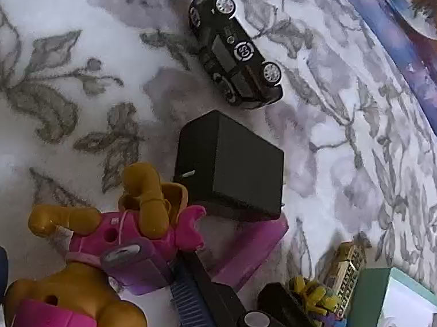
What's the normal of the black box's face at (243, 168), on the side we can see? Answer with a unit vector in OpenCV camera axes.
[0.70, -0.18, -0.69]
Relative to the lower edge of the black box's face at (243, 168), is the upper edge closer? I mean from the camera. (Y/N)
N
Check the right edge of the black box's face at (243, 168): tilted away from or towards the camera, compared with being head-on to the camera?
away
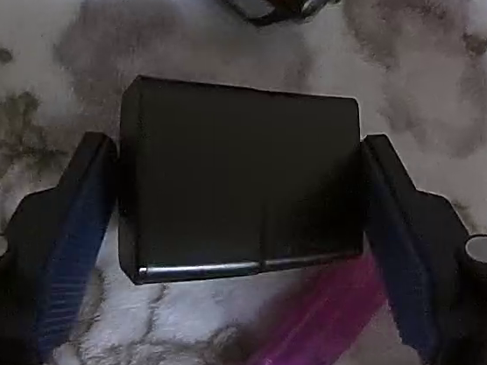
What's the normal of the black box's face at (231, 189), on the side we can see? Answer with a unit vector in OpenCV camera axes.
[0.32, -0.09, -0.94]
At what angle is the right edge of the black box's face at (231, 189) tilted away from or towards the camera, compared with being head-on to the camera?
away by 17 degrees
